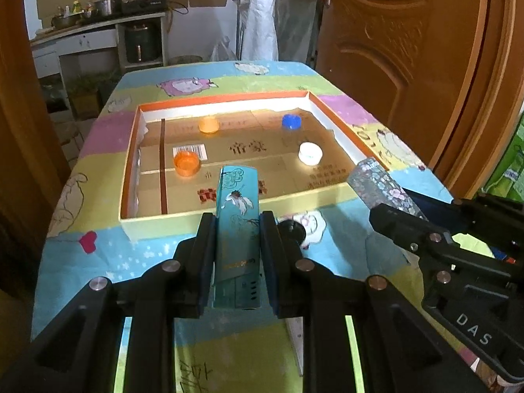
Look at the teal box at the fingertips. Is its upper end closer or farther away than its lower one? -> farther away
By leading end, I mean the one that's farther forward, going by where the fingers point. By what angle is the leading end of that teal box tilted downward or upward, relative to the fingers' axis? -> upward by 35°
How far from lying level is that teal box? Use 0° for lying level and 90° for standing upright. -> 12°
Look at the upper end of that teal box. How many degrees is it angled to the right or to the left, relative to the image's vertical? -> 0°
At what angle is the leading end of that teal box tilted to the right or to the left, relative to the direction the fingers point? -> 0°
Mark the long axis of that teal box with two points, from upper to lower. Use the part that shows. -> (x=237, y=166) and (x=237, y=308)
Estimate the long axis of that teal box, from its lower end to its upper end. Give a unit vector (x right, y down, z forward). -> (-0.06, -0.86, 0.50)
